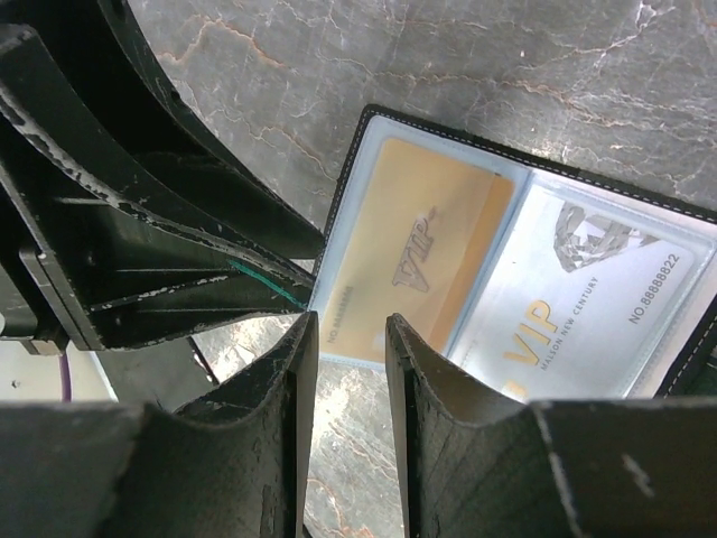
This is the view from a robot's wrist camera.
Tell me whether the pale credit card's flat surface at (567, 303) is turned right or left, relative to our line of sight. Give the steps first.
Normal (right, down, forward): x=-0.58, y=0.07, z=-0.81
Result: left
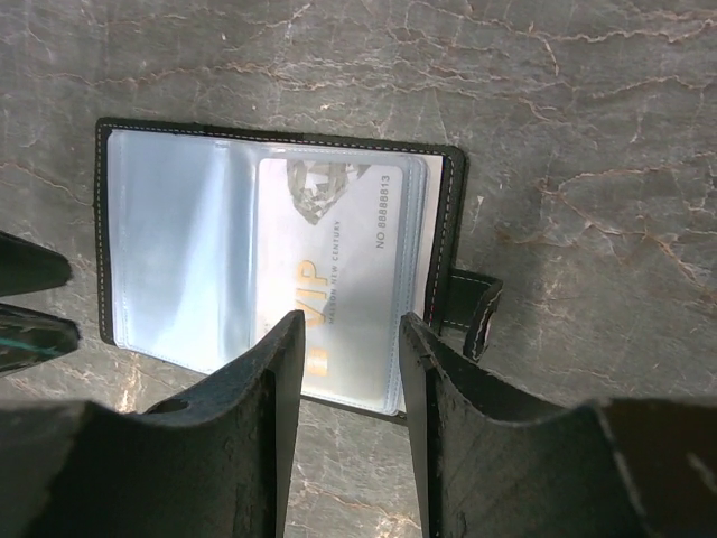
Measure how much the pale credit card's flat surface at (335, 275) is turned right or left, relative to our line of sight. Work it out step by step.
Normal (right, down, forward): x=-0.29, y=0.18, z=-0.94
Result: left by 20°
